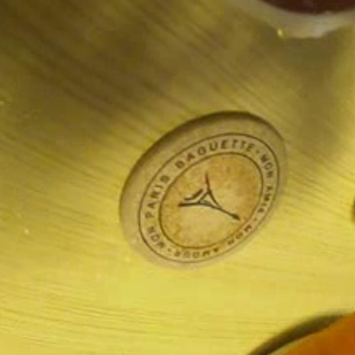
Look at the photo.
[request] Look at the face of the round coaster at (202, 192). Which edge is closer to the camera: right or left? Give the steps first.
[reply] Normal (right, down, forward): (0.53, 0.49, -0.70)
Result: the left edge
